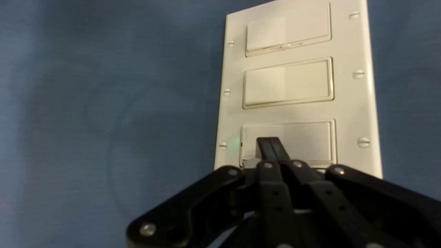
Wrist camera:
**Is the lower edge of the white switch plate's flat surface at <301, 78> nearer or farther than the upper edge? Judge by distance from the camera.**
Nearer

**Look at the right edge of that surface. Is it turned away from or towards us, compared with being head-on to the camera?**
Towards

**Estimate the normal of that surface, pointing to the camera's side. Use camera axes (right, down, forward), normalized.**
[-0.44, -0.28, -0.85]

